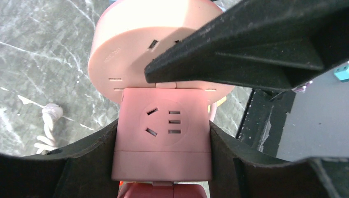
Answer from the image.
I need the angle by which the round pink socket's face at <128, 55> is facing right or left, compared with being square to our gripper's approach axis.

right by 1 degree

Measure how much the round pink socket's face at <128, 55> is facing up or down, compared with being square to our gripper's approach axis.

down by 8 degrees

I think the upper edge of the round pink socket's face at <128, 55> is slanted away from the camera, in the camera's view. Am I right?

no

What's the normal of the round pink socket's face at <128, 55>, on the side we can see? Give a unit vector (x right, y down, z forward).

(0.01, 0.85, -0.53)

